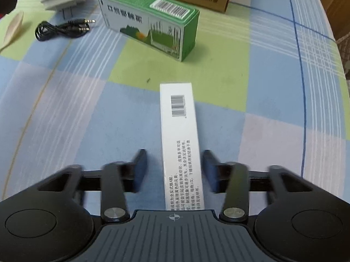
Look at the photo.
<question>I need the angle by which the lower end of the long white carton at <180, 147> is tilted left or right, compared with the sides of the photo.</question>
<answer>4 degrees right</answer>
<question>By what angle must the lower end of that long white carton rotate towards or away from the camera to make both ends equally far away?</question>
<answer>Turn it 14 degrees away from the camera</answer>
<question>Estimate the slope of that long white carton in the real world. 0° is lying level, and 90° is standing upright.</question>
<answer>2 degrees</answer>
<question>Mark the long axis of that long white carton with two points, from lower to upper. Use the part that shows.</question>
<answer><185, 210> and <175, 82></answer>
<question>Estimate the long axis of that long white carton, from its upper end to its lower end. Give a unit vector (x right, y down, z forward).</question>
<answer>[0.07, 0.95, -0.29]</answer>
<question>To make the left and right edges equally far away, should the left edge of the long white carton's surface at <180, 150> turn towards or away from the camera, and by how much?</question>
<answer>Turn it 3 degrees away from the camera</answer>
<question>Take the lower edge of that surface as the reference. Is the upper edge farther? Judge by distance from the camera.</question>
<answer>Yes</answer>
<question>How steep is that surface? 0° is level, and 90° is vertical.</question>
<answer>2 degrees</answer>
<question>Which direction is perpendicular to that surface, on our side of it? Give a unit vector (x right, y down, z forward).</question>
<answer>[0.02, -0.29, -0.96]</answer>
